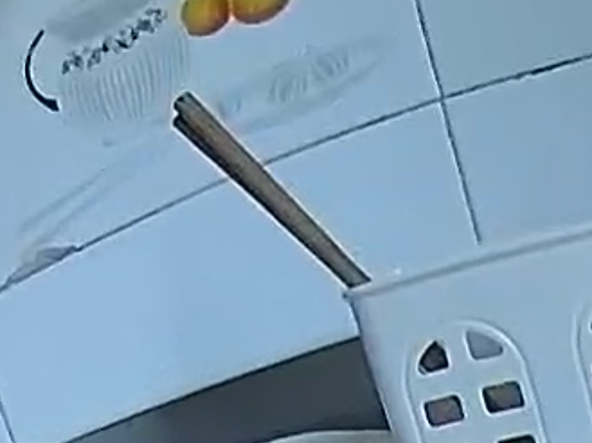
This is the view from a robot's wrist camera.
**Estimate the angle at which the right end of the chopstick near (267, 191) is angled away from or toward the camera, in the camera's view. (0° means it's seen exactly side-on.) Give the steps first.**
Ends: right (361, 284); left (173, 101)
Axis, left to right (right, down, forward): [0.70, 0.71, 0.05]
Result: 1 deg away from the camera.

